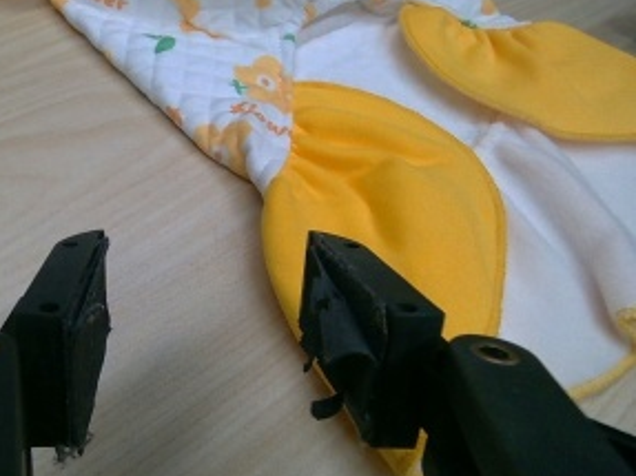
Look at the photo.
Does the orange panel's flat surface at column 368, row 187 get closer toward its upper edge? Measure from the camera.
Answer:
No
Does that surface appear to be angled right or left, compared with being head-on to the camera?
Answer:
Right
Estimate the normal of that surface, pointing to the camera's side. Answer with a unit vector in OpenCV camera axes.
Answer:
(0.27, -0.54, -0.80)
